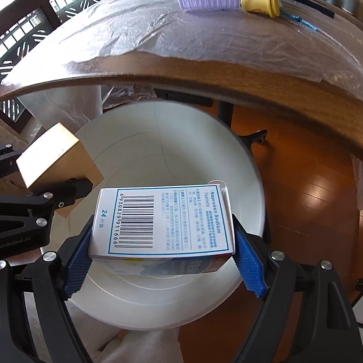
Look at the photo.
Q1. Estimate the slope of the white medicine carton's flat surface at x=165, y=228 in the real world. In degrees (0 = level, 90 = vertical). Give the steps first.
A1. Normal (right, down, forward): [0.02, -0.61, -0.80]
Up: [-0.12, -0.35, -0.93]
Result: 19 deg

